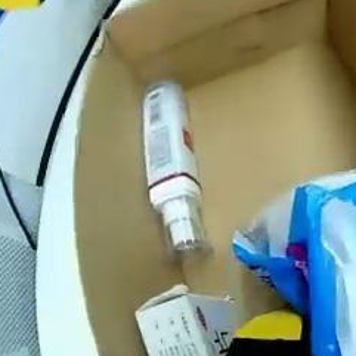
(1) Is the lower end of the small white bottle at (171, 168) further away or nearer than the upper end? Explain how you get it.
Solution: Ends: lower (191, 252); upper (160, 82)
Axis, upper to lower (right, down, forward): [0.20, 0.89, -0.40]
Result: nearer
